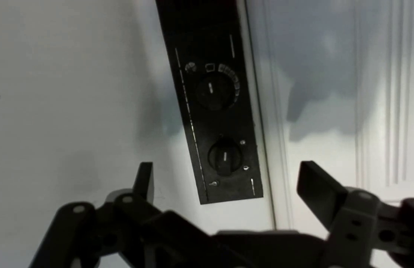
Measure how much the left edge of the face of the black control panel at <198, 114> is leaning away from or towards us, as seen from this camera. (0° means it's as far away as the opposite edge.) 2 degrees away.
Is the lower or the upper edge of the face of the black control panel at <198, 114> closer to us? Upper.
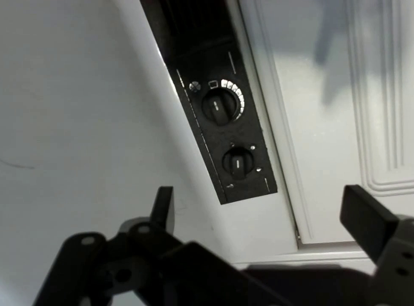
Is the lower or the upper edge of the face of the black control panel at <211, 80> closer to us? Upper.
